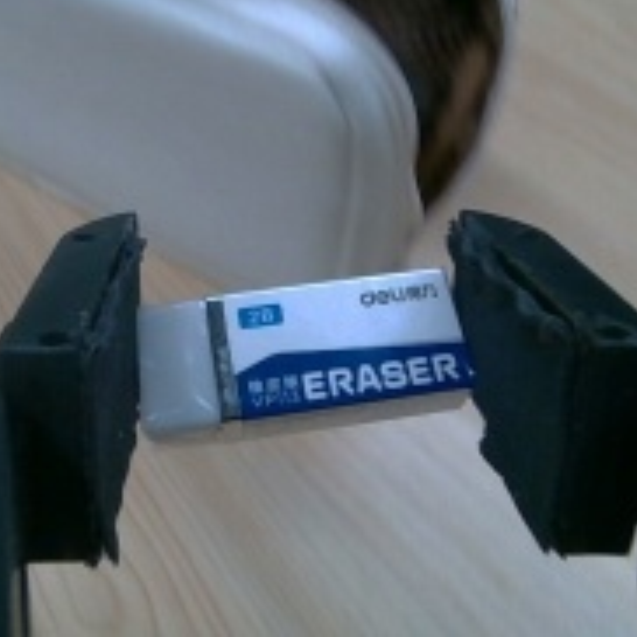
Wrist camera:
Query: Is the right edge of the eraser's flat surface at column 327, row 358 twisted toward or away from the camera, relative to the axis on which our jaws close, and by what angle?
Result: away by 2°
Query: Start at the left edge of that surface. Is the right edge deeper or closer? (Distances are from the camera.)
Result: deeper
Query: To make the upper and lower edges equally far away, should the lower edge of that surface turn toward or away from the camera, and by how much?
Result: turn it away from the camera by 15°
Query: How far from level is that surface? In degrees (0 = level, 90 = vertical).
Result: 17°
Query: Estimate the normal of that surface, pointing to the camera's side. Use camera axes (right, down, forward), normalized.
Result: [0.14, -0.30, -0.94]
